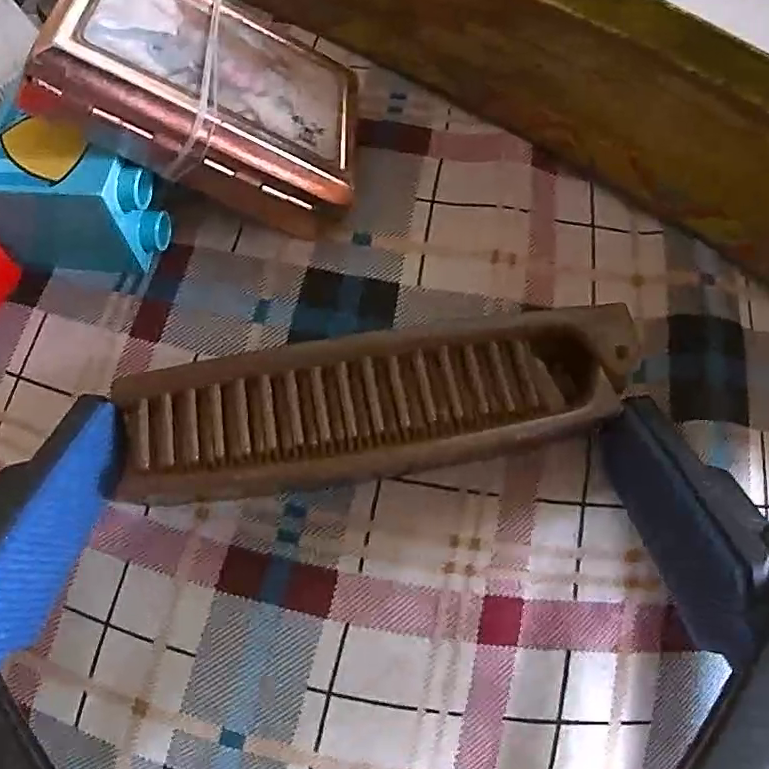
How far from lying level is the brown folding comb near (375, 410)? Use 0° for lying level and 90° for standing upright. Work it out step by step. Ends: right (640, 353); left (106, 443)
Axis, left to right (right, down, forward): (0.98, -0.17, 0.08)
Up: (0.00, -0.37, -0.93)
Result: 1°.
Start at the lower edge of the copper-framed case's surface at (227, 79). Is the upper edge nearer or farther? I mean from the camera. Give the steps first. Normal (right, down, forward): (0.66, -0.23, -0.71)
Result: Farther.
